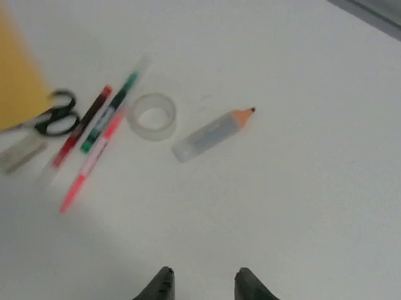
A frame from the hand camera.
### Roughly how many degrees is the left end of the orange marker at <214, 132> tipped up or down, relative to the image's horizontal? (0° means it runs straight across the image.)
Down by 31°.

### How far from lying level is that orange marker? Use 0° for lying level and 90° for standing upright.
0°.

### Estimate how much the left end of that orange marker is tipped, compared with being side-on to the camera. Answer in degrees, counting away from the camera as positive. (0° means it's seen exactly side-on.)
-18

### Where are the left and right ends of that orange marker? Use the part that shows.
<175, 156> and <255, 108>

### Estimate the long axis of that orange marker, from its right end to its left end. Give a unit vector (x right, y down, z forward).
[-0.83, 0.50, -0.25]

